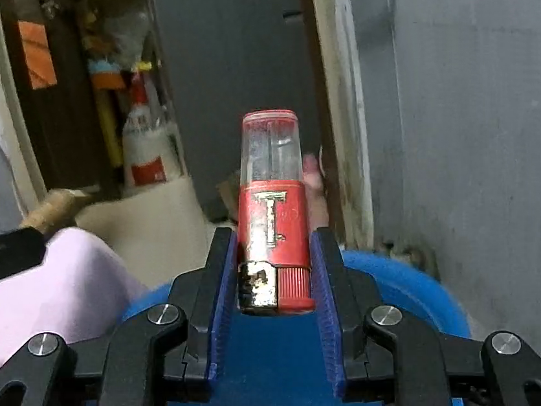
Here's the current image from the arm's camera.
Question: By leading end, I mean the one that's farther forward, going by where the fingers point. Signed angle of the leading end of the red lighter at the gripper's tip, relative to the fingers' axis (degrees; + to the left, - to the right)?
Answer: 1

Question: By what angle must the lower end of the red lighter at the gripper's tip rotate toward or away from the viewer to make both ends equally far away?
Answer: Turn it away from the viewer by 35 degrees.

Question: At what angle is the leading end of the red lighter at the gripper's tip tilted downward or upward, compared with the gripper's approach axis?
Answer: Upward by 31 degrees.

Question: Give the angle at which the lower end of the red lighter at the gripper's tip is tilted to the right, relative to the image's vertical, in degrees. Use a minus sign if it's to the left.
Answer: 1

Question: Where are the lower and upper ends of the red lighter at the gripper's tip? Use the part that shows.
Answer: x=275, y=314 and x=270, y=110

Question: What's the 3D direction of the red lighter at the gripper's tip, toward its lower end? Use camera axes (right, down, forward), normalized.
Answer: (0.02, 0.83, -0.56)

